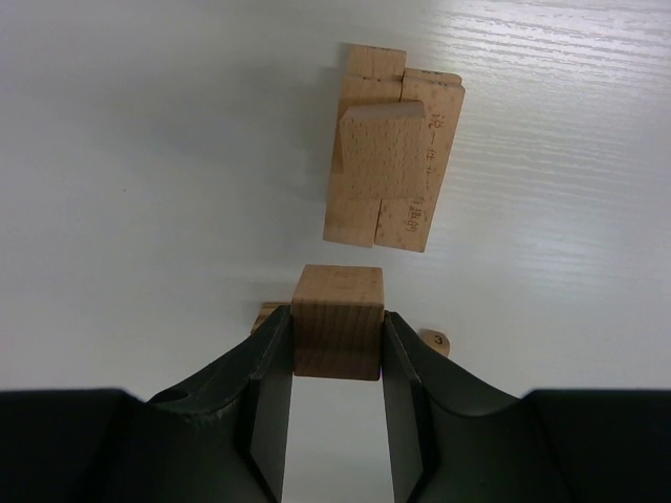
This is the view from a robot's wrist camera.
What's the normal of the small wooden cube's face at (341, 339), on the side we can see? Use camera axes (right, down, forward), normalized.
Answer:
x=-0.13, y=0.33, z=-0.94
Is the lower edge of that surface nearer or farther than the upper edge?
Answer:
farther
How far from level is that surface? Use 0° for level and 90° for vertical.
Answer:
10°
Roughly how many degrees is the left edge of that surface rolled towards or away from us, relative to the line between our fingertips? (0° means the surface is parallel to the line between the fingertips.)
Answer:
7° away
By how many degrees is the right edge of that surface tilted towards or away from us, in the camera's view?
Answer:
8° towards
